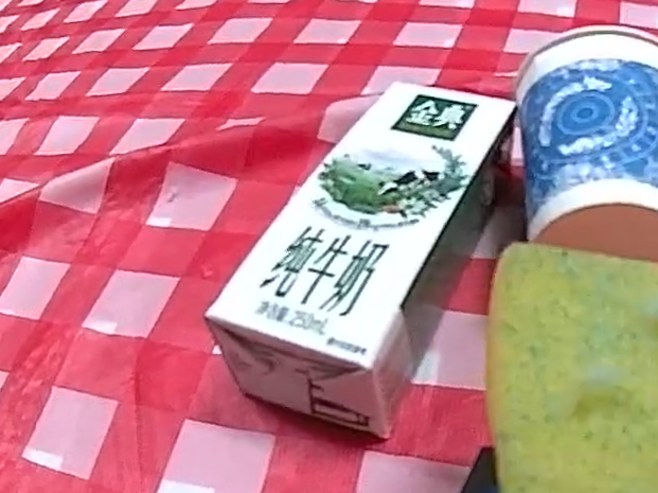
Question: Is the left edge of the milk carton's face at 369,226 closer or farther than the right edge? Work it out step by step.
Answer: Normal (right, down, forward): (-0.16, -0.73, -0.67)
Result: farther

